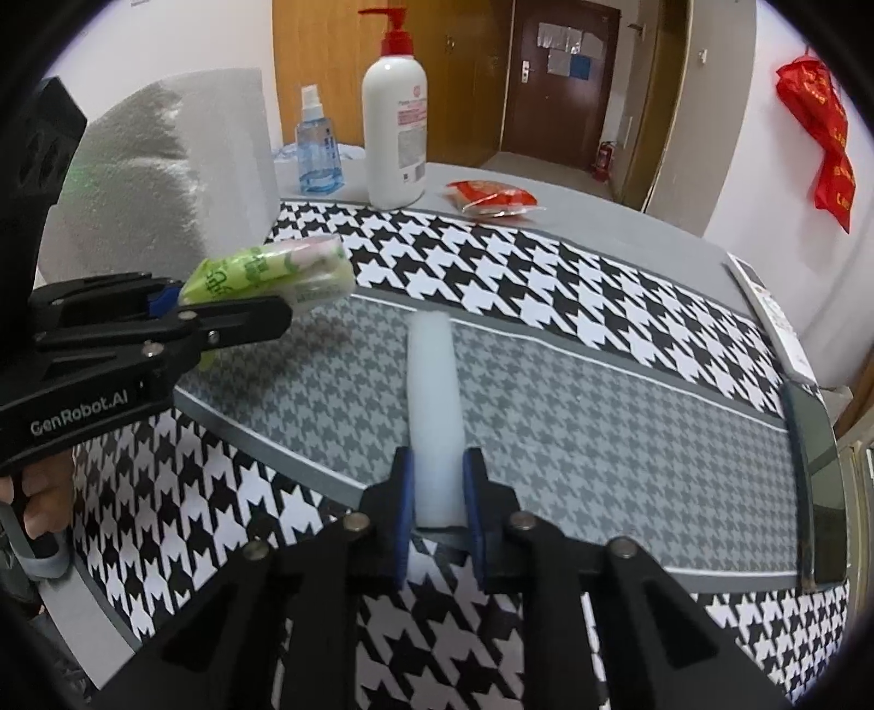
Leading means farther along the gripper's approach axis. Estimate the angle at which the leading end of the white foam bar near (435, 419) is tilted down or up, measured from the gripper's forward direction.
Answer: 36° up
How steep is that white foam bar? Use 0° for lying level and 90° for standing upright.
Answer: 1°
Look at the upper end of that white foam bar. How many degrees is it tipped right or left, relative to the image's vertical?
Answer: 5° left
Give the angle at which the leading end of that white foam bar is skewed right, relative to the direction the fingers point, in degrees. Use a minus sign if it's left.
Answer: -5
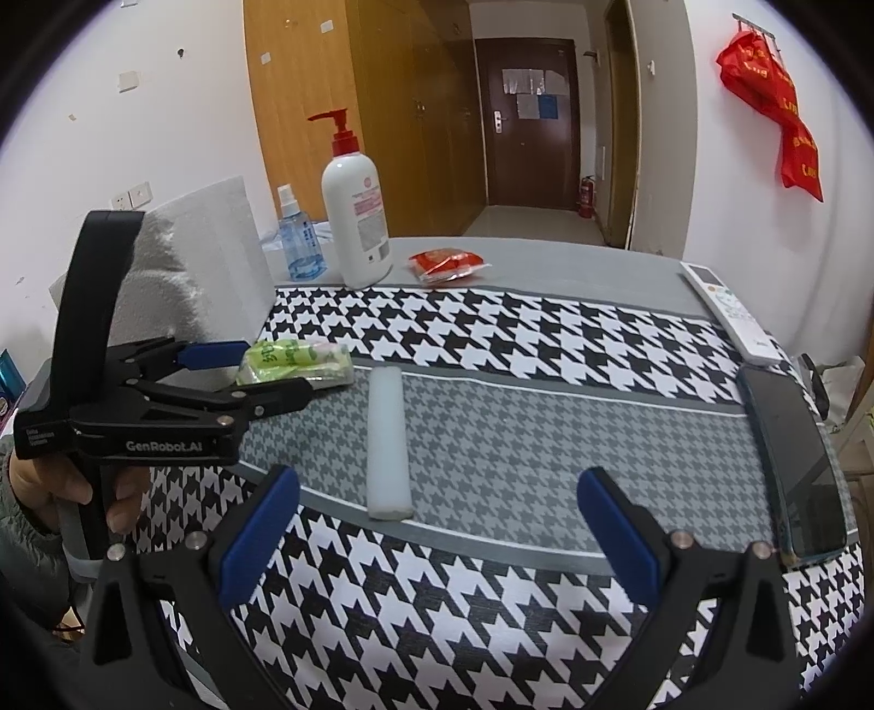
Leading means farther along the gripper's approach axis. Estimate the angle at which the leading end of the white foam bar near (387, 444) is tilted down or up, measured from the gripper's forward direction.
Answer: 25° up
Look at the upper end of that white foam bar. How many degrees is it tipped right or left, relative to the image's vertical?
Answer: 0°
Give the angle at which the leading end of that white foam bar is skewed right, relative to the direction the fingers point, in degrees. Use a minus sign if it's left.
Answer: -7
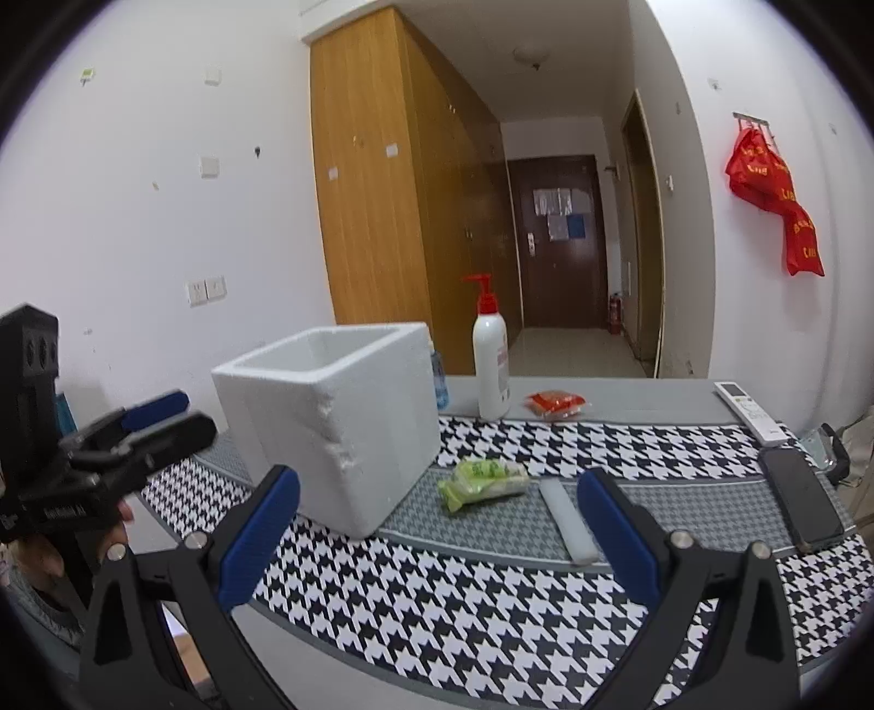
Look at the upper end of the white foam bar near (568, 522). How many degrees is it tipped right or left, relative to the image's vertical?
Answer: 26° left
